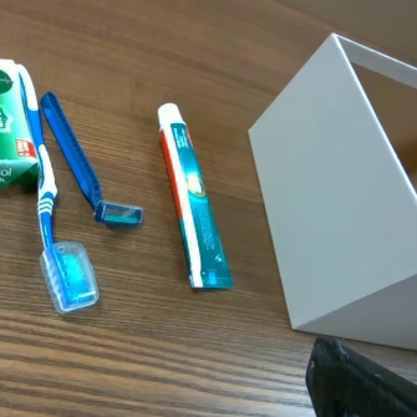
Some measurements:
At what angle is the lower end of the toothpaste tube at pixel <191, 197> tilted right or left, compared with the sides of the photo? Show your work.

Ends: lower <215, 290>; upper <166, 104>
Result: 15° right

